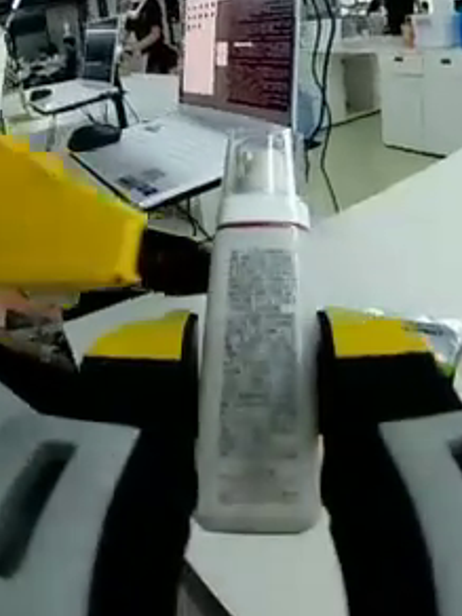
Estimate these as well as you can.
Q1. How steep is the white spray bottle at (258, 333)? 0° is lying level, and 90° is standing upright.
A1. 29°.

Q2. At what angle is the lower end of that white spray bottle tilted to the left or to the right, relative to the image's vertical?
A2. To the left by 1°.

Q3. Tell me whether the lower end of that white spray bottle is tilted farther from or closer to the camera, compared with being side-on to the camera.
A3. Closer to the camera.

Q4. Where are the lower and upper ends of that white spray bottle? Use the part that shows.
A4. (254, 533) and (261, 127)

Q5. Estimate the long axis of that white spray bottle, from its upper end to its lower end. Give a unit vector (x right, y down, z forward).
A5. (-0.05, 0.92, -0.40)

